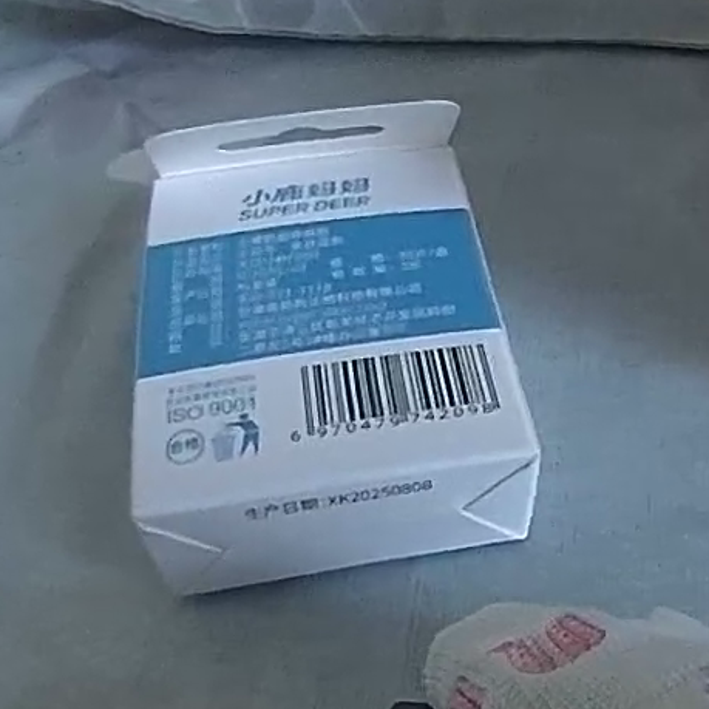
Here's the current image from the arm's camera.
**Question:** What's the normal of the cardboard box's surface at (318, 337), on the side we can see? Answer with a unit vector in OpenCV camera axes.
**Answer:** (-0.06, -0.66, -0.75)

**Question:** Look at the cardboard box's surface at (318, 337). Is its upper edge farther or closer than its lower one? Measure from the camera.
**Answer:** farther

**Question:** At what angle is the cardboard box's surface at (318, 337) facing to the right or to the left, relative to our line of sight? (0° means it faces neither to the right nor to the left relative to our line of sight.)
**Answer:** 7° to the left

